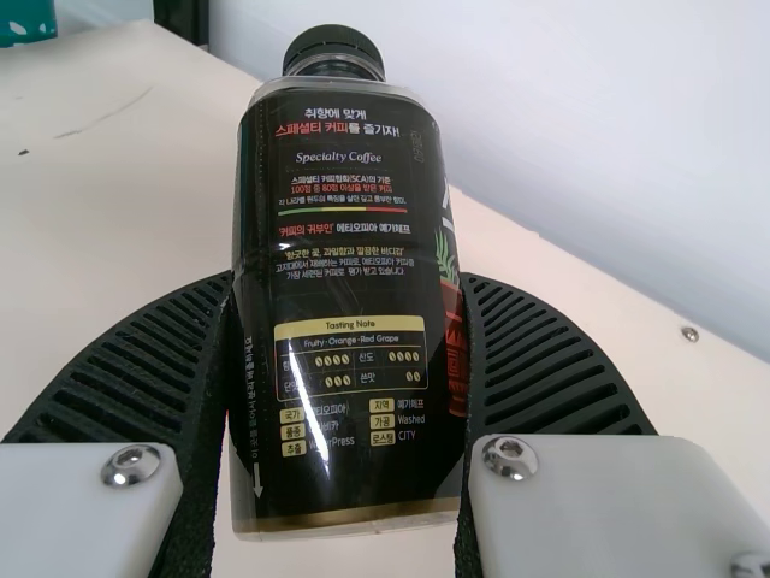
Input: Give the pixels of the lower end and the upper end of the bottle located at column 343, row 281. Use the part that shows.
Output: column 357, row 532 and column 330, row 25
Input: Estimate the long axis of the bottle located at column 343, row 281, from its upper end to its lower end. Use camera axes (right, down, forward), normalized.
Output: [0.08, 0.96, -0.29]
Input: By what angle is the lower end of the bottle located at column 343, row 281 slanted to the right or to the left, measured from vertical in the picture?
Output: To the right by 3 degrees.
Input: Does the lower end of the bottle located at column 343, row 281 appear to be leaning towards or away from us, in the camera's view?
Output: Towards us.
